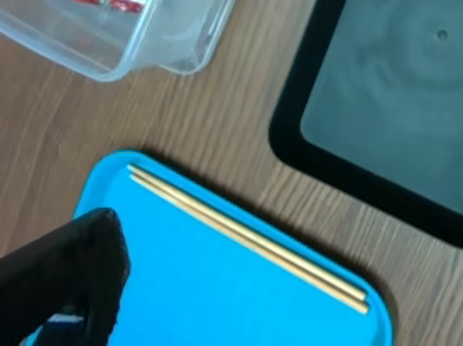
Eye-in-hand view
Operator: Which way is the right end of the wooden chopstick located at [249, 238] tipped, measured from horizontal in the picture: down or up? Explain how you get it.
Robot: Ends: right [369, 306]; left [127, 169]
Result: Down
